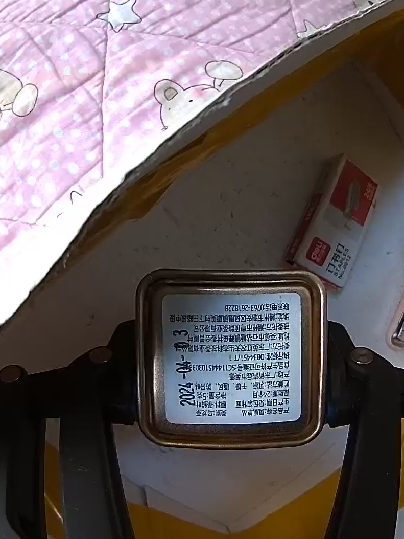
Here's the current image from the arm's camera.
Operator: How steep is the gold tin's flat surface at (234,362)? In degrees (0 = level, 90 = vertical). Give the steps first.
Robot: Normal (right, down, forward): x=-0.03, y=-0.08, z=-1.00
Up: x=0.21, y=0.14, z=-0.97
Result: 18 degrees.
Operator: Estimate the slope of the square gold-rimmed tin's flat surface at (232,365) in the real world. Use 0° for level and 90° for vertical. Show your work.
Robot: Normal (right, down, forward): x=-0.03, y=-0.08, z=-1.00
Up: x=0.21, y=0.14, z=-0.97
Result: 18 degrees.
